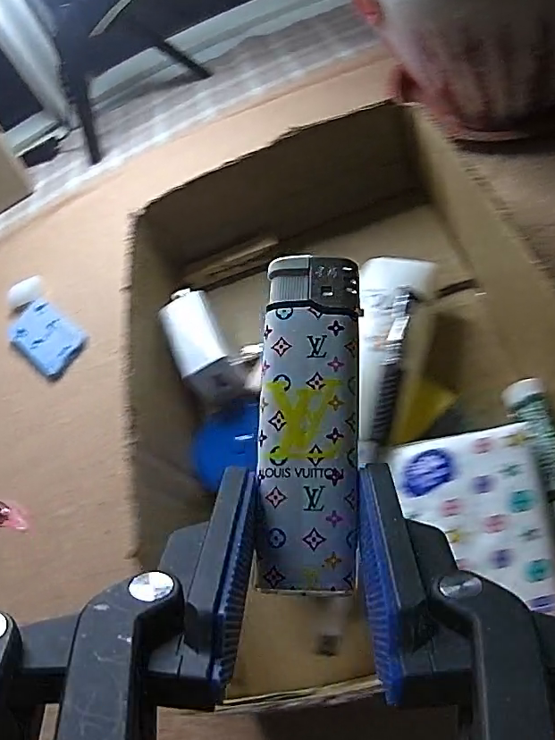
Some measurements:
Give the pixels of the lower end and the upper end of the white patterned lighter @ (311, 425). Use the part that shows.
(309, 593) and (312, 256)
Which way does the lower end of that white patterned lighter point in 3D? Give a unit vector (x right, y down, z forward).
x=-0.03, y=0.95, z=-0.31
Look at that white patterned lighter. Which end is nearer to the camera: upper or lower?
the lower end
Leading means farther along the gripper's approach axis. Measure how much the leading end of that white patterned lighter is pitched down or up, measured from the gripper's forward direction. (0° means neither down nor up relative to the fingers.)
54° up
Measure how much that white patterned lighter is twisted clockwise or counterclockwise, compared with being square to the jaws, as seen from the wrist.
1° clockwise
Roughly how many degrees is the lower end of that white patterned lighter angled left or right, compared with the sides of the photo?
1° left
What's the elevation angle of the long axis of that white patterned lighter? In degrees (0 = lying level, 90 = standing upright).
12°
